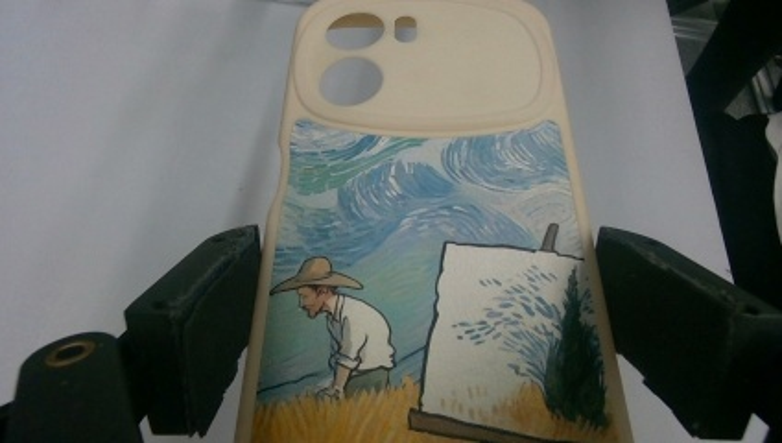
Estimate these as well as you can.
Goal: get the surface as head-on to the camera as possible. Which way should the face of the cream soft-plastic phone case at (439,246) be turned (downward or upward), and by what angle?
turn it 20° downward

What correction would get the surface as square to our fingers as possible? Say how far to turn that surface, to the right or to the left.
turn it 1° to the left

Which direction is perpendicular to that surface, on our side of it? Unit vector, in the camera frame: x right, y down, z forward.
(0.01, -0.40, -0.92)

